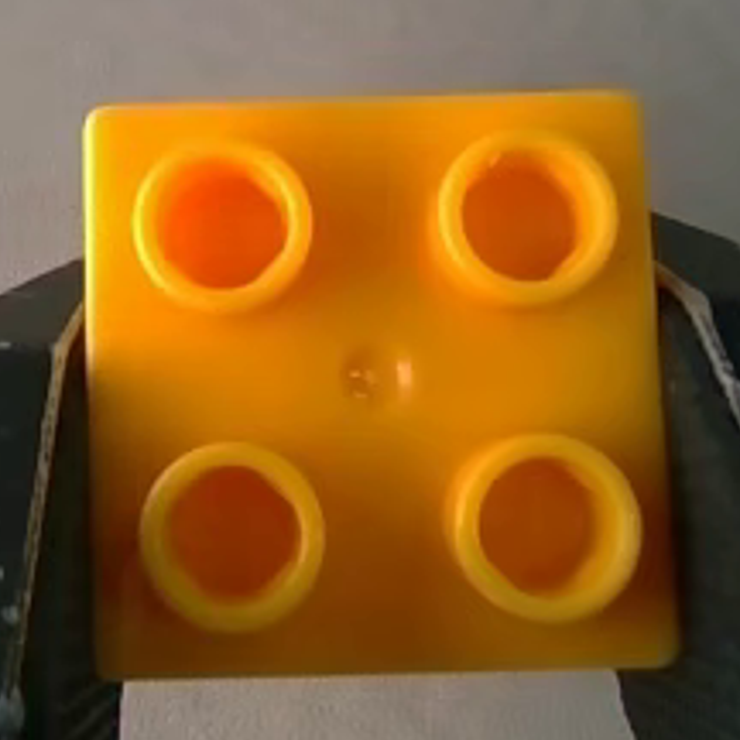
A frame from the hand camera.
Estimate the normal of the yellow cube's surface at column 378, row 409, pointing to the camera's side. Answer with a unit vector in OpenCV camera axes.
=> (0.04, -0.08, -1.00)
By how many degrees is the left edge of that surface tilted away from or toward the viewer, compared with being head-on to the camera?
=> 3° toward
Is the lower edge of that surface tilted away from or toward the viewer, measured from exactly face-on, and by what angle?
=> 3° toward
